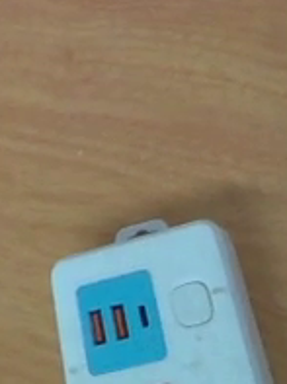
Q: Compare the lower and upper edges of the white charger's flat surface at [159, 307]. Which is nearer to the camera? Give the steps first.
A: Normal (right, down, forward): [-0.27, -0.28, -0.92]
Result: lower
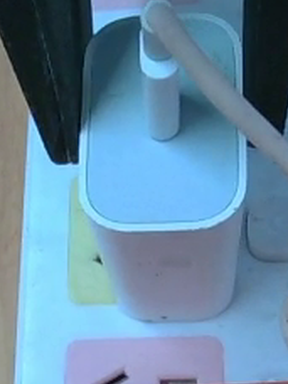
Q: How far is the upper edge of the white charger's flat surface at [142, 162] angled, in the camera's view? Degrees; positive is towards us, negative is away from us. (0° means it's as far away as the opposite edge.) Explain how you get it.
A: Normal (right, down, forward): [-0.10, -0.52, -0.85]
Result: -34
